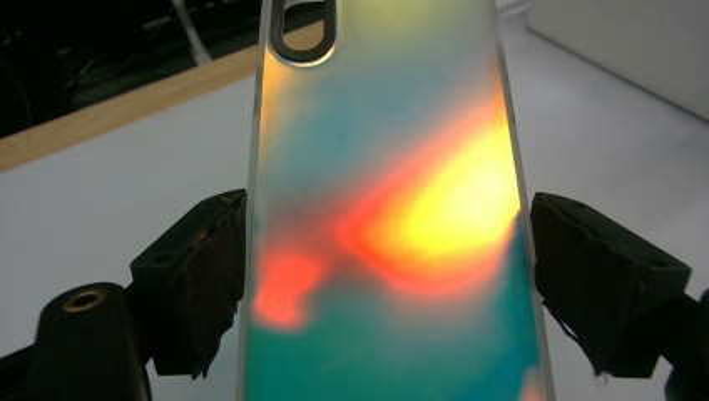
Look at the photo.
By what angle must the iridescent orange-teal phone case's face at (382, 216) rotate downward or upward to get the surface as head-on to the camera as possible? turn it downward by 10 degrees
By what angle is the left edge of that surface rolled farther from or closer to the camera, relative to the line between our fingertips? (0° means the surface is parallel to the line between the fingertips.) farther from the camera by 1 degree
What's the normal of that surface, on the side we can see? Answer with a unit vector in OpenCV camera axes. x=-0.03, y=-0.22, z=-0.97
